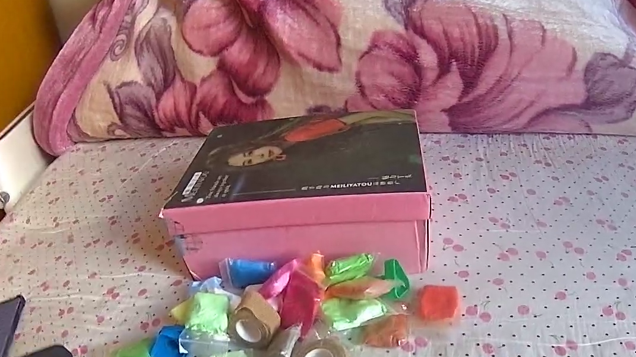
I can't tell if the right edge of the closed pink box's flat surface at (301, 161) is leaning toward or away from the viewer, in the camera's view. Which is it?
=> Toward.
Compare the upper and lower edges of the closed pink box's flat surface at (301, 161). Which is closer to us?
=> The lower edge.
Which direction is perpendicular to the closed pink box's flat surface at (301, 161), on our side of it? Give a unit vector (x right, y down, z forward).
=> x=-0.15, y=-0.84, z=-0.51
